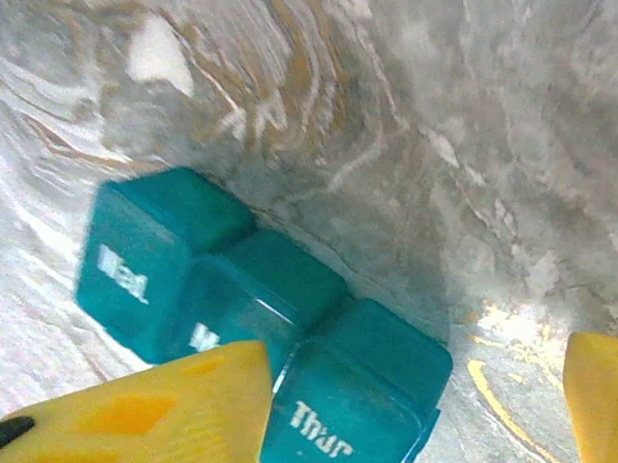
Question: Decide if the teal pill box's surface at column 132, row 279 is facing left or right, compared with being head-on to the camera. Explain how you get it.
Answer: Normal (right, down, forward): (-0.54, 0.31, -0.78)
Result: left

